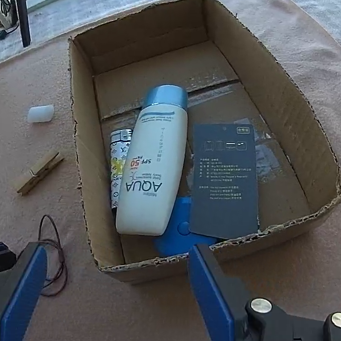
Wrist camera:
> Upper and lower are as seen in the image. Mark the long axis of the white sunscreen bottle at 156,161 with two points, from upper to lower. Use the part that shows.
168,84 and 142,237
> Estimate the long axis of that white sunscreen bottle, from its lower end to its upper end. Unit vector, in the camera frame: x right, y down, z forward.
[0.12, -0.84, 0.53]
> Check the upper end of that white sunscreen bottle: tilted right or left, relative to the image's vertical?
right
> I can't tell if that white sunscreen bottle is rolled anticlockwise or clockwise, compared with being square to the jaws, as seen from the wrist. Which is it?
clockwise
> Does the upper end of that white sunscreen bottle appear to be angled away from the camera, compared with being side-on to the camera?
yes
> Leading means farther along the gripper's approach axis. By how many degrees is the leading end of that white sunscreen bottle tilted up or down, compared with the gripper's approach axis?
up by 45°
